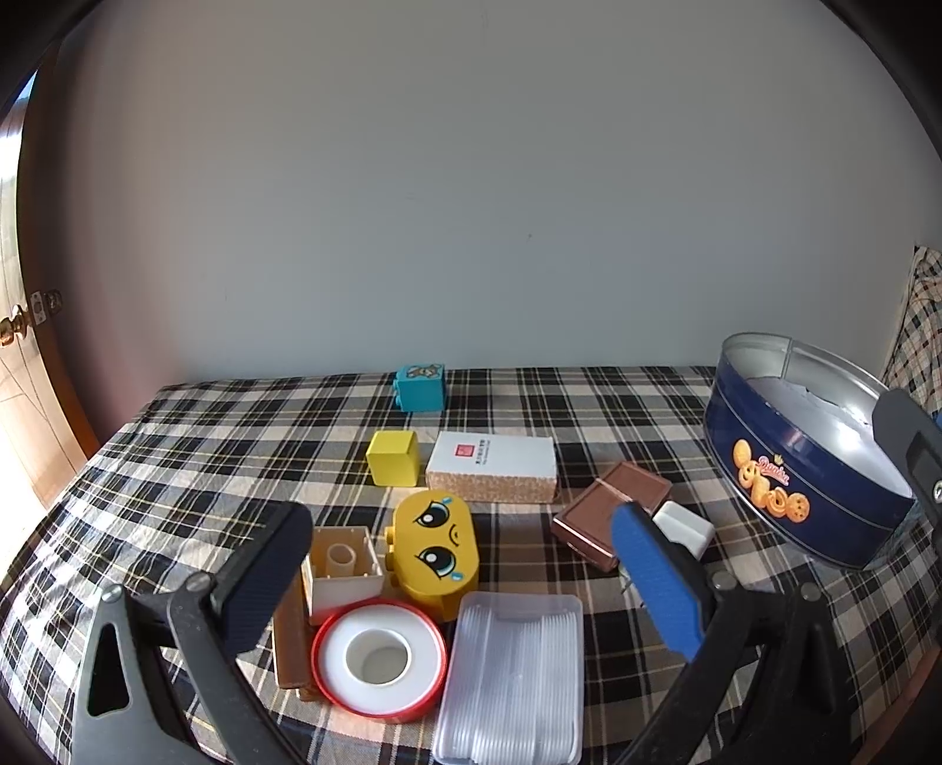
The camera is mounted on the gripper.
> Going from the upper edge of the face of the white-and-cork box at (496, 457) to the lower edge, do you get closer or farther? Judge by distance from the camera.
closer
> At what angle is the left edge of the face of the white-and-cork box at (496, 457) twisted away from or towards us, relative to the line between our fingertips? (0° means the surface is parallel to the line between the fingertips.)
4° away from us
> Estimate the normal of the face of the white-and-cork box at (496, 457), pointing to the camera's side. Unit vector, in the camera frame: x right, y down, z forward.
[-0.05, -0.86, -0.50]
